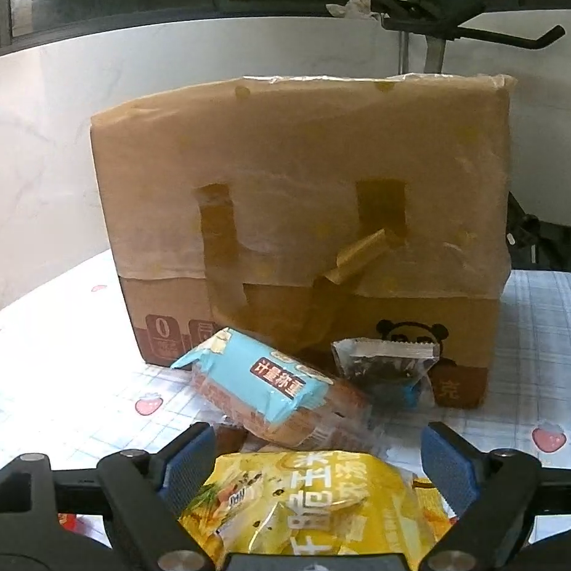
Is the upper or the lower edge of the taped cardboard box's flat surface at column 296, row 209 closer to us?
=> Upper.
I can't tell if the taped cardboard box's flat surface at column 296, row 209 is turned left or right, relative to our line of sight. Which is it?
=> Left.
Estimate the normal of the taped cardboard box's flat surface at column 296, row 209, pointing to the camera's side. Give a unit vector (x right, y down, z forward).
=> (-0.37, 0.41, -0.84)
